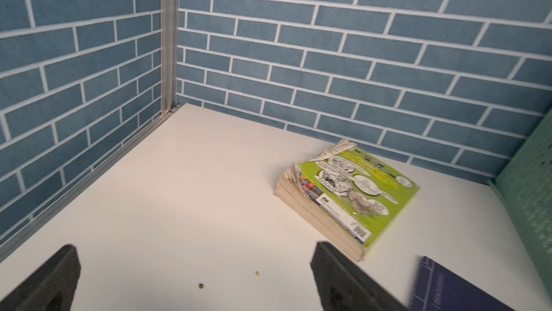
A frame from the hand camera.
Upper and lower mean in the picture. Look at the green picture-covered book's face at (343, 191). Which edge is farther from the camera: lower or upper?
The upper edge
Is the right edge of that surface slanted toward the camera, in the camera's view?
No
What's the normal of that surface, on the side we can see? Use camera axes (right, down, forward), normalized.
[0.34, -0.72, -0.60]
